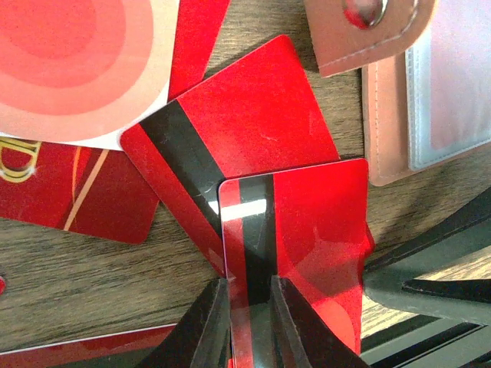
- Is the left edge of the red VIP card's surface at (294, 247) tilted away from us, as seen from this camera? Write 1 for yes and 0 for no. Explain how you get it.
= Normal (right, down, forward): [0.37, 0.23, -0.90]
Result: 0
